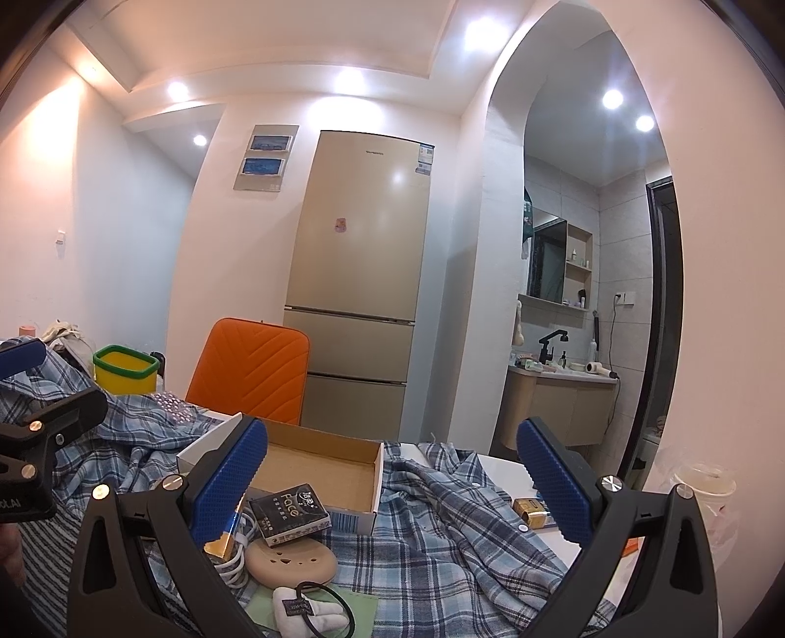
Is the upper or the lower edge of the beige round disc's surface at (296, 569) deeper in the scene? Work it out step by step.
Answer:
Normal (right, down, forward): x=0.14, y=-0.98, z=0.17
Result: Upper.
